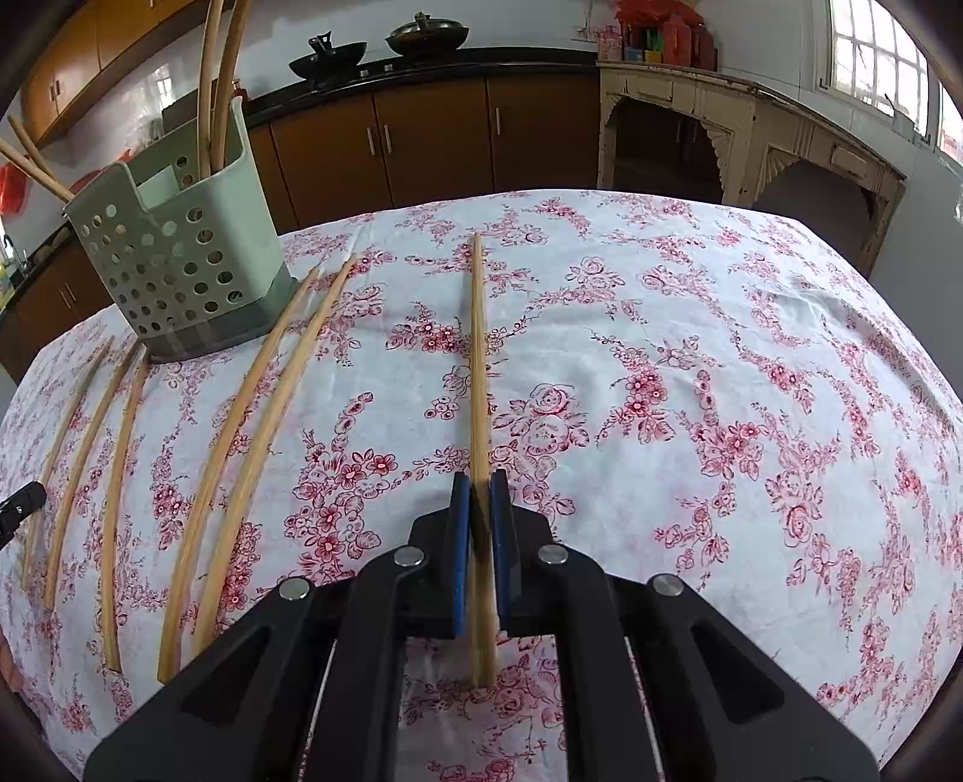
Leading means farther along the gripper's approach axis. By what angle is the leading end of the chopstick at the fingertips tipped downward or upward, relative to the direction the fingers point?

35 degrees up

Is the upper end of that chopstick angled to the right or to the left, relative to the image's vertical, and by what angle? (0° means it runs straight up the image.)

1 degree left

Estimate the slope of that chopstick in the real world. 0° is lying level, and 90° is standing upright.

0 degrees

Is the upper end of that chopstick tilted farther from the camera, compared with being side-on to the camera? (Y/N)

Y

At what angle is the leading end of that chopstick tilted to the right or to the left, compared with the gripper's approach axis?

1 degree left

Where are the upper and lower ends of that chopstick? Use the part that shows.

x=476, y=232 and x=484, y=687

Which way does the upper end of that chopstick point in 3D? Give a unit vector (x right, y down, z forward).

(-0.02, -0.76, 0.65)

